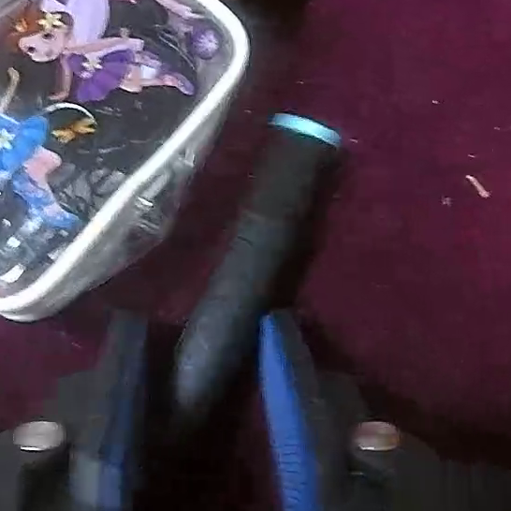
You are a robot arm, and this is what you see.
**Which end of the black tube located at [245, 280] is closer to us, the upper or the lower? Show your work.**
Ends: upper [311, 120]; lower [174, 438]
Axis, lower to upper (right, down, forward): x=0.37, y=-0.88, z=0.29
Result: Lower.

